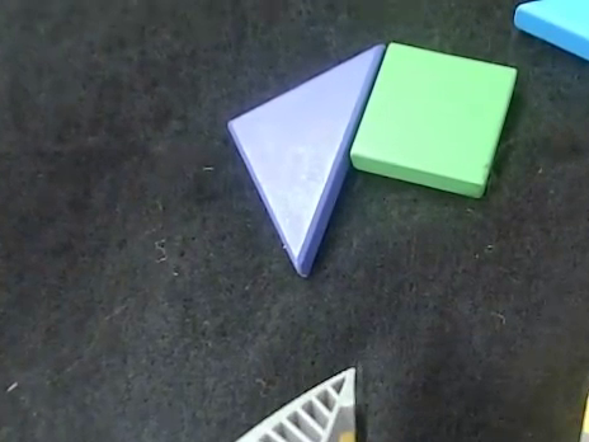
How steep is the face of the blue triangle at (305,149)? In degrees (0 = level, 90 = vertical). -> 2°
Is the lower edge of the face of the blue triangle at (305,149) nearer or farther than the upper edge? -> nearer
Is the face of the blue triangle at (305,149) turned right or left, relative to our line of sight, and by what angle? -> 14° left
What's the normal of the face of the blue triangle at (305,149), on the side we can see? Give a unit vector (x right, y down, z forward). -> [-0.25, -0.31, -0.92]
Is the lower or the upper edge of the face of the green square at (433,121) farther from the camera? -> the upper edge
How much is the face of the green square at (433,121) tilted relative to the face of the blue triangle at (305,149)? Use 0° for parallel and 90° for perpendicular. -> 1°
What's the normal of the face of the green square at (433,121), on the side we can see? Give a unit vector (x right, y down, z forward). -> [-0.22, -0.31, -0.93]
